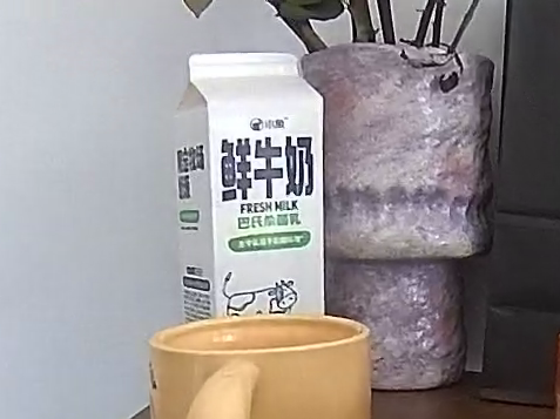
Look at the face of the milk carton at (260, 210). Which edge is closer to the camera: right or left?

Left

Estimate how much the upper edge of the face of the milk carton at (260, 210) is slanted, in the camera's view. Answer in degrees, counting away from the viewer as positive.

0

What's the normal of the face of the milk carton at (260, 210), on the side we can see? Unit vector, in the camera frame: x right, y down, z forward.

(0.38, 0.00, -0.93)

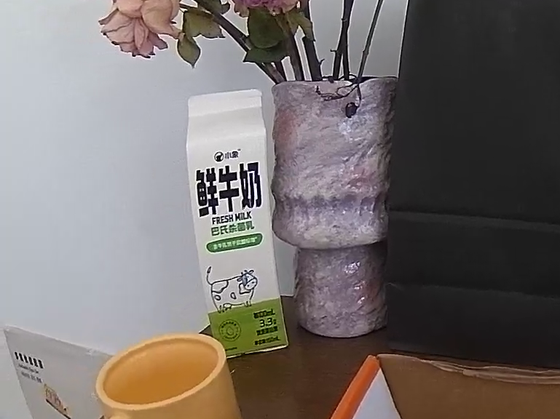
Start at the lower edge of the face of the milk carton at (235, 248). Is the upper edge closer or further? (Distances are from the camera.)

Closer

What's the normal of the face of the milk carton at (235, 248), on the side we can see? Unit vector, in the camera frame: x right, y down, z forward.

(0.11, 0.19, -0.98)

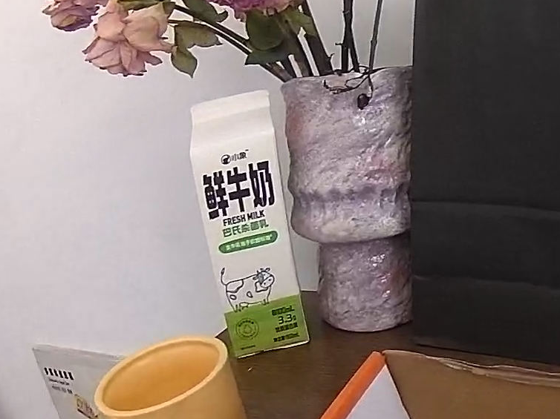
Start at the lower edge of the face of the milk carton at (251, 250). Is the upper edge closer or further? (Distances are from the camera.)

Closer

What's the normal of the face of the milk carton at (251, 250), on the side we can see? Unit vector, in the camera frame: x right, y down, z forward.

(0.02, 0.19, -0.98)

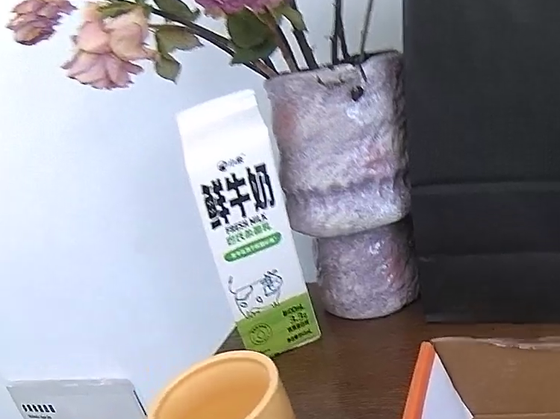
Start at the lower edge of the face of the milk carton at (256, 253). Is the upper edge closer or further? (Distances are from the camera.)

Closer

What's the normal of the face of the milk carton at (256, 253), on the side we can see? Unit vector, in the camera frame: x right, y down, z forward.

(0.18, 0.21, -0.96)

